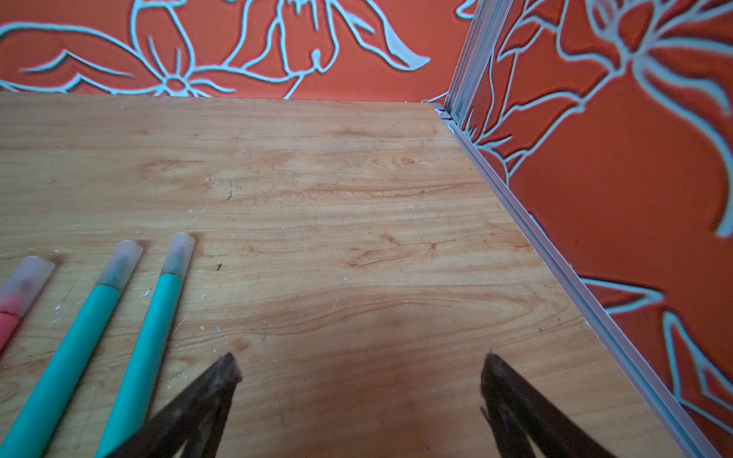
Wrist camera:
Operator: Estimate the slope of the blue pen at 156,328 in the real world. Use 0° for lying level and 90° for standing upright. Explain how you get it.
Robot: Ends: lower 116,454; upper 186,233
Axis, upper to lower (right, down, forward): x=0.20, y=0.75, z=-0.63
Up: x=0.13, y=-0.65, z=-0.75
Result: 1°
